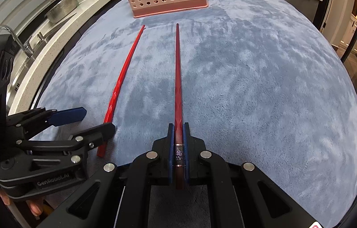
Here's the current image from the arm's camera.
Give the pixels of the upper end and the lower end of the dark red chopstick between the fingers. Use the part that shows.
(177, 23) and (179, 189)
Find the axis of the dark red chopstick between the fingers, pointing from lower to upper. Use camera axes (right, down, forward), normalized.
[-0.01, -0.89, 0.46]
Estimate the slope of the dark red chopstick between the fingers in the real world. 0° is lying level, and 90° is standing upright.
3 deg.
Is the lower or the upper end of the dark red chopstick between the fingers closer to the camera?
Lower.
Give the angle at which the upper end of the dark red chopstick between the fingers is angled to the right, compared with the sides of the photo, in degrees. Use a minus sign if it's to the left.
-1
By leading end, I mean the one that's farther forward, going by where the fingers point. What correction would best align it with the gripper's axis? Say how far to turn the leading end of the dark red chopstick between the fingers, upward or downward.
Turn it down by 39 deg.
